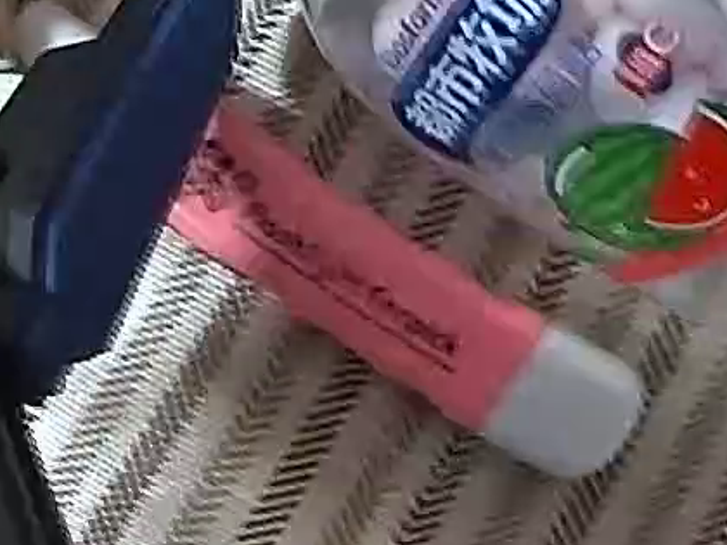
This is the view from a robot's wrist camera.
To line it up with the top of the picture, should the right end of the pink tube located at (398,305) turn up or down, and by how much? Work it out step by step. Ends: right (621,449); left (189,141)
Result: turn it up by 36 degrees
